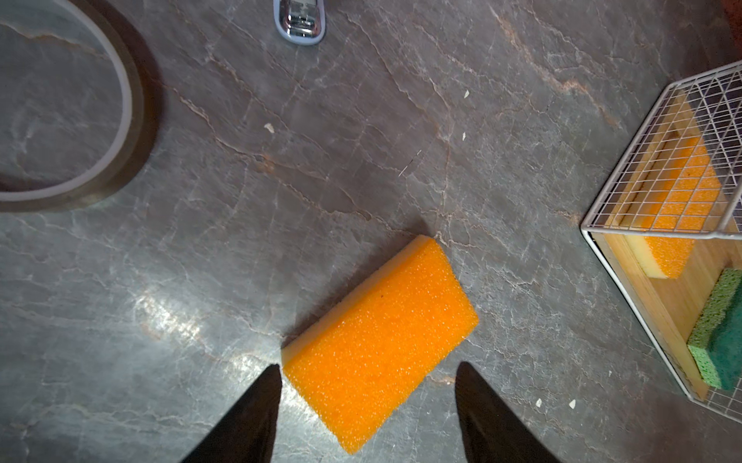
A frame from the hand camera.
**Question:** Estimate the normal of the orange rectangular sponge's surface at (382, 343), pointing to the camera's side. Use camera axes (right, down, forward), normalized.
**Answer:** (0.36, 0.07, -0.93)

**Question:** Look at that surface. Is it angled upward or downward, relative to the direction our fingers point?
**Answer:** Up

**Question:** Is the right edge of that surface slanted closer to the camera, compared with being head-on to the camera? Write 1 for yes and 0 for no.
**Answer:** 0

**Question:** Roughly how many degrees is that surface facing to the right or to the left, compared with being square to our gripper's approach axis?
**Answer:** 21 degrees right

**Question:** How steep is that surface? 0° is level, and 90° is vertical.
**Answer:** 1 degree

